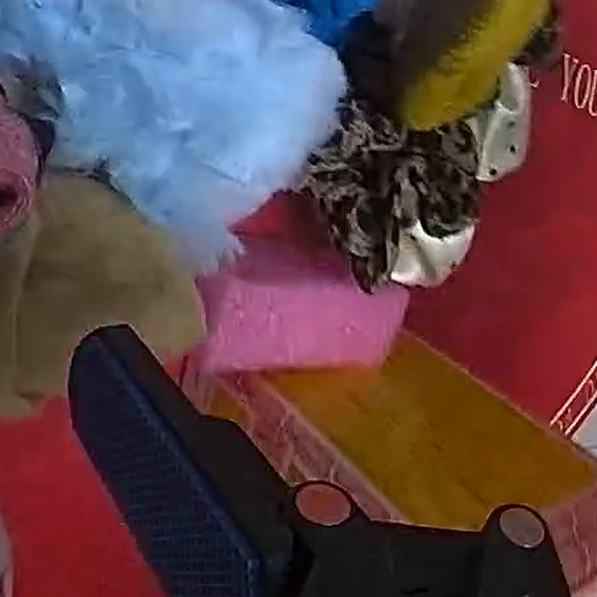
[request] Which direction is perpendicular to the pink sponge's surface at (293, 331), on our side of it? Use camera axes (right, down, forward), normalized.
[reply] (0.55, 0.37, -0.74)
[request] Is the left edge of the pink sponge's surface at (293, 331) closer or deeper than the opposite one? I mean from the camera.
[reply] closer
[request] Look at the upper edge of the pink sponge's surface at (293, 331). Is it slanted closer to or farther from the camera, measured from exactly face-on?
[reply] closer
